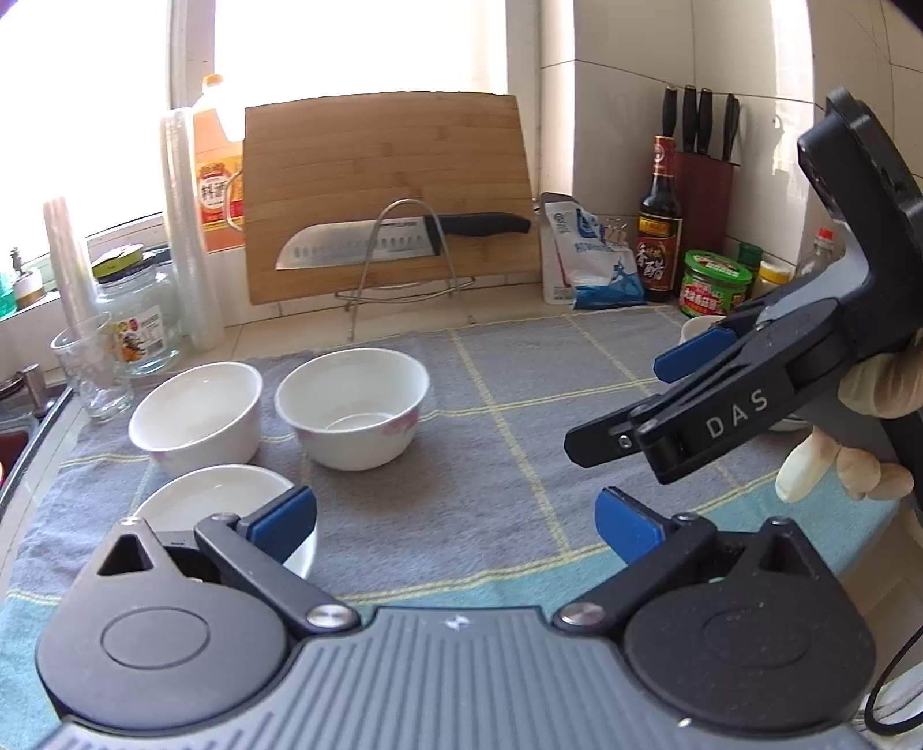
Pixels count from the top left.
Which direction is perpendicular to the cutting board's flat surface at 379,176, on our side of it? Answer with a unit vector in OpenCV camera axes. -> (0.27, 0.10, -0.96)
